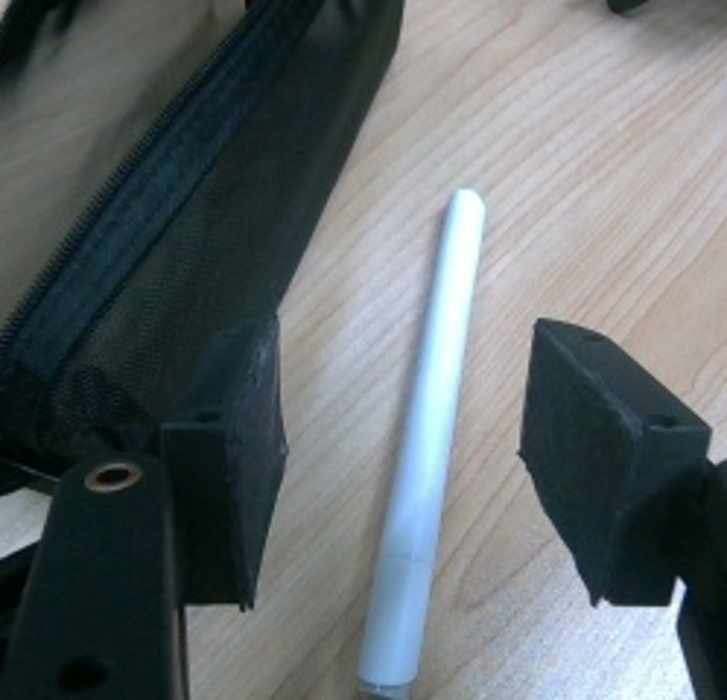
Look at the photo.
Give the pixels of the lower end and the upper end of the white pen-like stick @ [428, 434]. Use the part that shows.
[384, 697] and [469, 190]

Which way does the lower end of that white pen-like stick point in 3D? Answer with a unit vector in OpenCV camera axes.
(-0.20, 0.84, -0.50)

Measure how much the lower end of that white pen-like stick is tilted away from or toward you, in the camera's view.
28° toward

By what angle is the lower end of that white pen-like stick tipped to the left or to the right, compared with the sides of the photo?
10° left

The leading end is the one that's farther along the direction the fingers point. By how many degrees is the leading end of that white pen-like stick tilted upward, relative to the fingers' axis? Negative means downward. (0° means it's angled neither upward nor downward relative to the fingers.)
42

